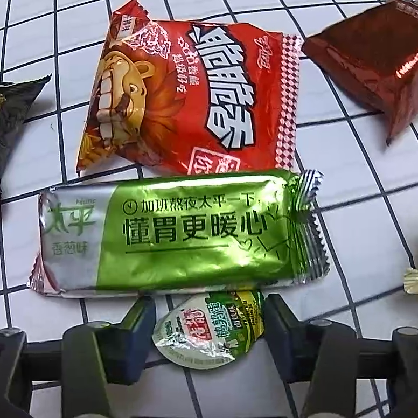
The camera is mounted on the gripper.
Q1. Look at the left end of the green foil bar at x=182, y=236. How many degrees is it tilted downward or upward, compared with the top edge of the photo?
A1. downward by 3°

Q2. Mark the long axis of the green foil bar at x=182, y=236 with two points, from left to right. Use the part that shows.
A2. x=38, y=243 and x=327, y=227

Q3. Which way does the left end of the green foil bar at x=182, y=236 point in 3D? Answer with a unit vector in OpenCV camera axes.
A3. [-1.00, 0.06, -0.01]

